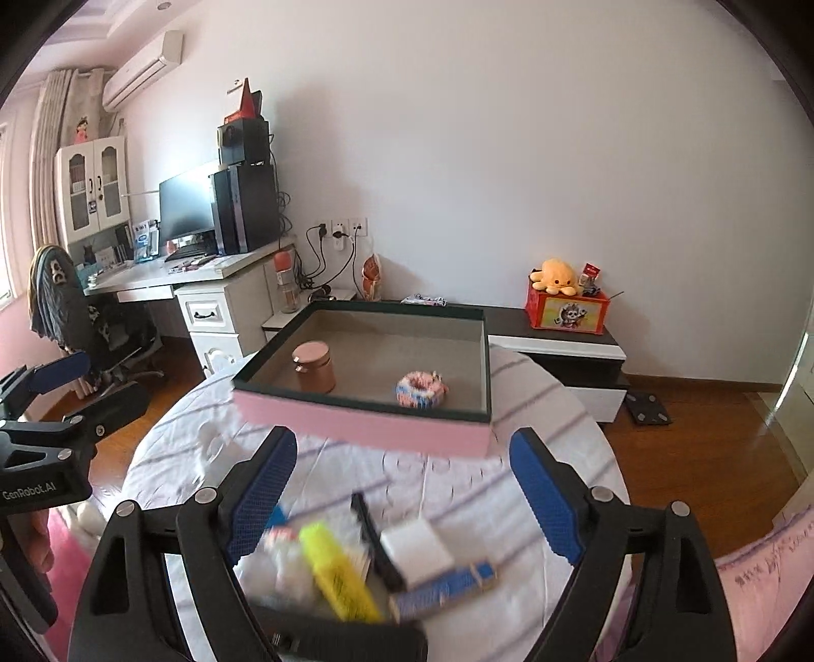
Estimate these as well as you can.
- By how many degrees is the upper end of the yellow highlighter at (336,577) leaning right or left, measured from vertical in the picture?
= 29 degrees left
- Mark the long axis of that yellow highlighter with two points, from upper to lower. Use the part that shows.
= (309,525) and (367,627)
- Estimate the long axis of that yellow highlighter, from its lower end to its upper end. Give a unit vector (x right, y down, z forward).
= x=-0.42, y=-0.84, z=0.34
